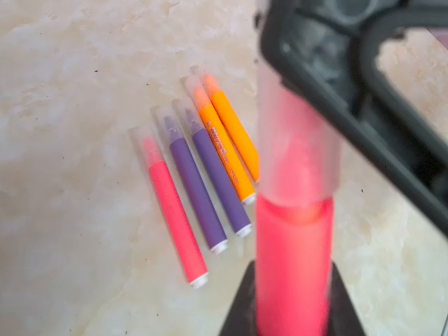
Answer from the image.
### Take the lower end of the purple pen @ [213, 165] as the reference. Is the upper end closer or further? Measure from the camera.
Further.

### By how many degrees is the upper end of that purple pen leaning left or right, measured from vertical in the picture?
25° left.

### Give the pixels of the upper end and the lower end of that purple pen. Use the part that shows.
[181, 97] and [246, 235]

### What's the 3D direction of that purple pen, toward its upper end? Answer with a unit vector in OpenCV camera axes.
x=-0.45, y=-0.85, z=0.29

